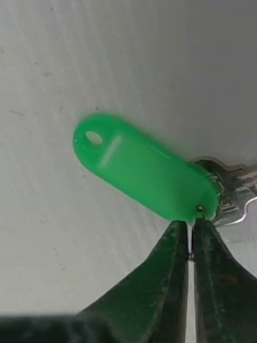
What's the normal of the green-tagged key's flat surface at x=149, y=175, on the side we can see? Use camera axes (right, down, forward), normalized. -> (-0.35, 0.51, -0.79)
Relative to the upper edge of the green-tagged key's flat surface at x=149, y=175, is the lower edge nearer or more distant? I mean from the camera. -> More distant
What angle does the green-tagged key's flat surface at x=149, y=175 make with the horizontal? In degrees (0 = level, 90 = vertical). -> 7 degrees
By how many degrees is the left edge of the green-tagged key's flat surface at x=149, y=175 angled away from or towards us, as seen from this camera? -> Away by 22 degrees
